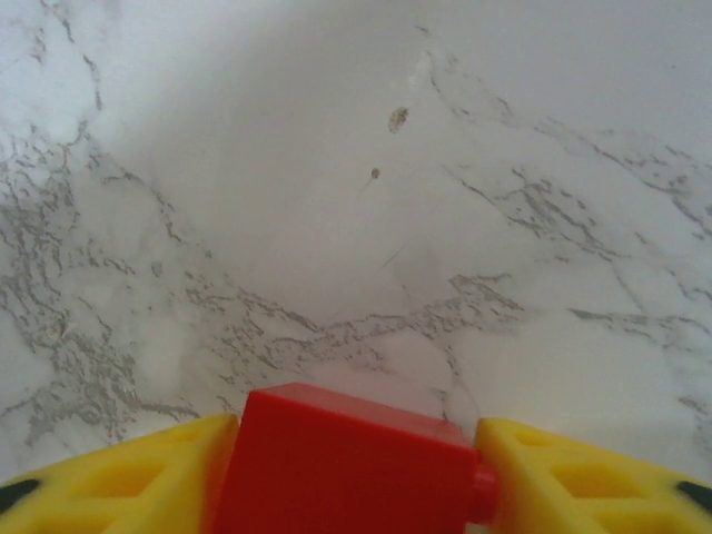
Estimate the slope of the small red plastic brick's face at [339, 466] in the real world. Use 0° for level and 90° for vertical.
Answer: 6°
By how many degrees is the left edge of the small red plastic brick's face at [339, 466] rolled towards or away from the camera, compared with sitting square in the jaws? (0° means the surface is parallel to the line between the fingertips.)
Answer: away from the camera by 1°
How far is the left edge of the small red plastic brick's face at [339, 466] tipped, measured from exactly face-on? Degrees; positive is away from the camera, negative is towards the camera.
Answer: 4
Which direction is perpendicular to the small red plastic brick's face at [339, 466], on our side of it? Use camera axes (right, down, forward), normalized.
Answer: x=-0.03, y=-0.27, z=-0.96
